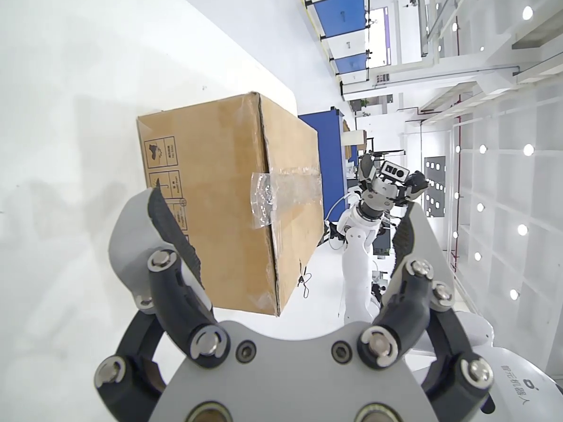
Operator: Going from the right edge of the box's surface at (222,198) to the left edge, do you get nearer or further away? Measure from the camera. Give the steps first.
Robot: Normal (right, down, forward): x=-0.32, y=0.21, z=-0.92
Result: further away
